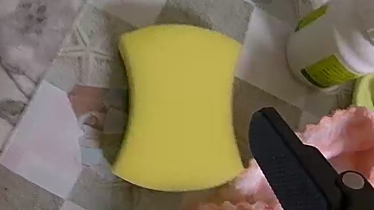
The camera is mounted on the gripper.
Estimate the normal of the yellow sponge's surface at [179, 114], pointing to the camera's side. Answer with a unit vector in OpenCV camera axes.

(0.30, -0.09, -0.95)

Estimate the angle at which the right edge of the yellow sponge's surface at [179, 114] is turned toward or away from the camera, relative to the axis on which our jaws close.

away from the camera by 4°

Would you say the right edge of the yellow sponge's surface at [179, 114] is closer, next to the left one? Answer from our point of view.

no

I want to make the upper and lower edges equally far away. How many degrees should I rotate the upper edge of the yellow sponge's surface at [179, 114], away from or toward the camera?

turn it toward the camera by 4°

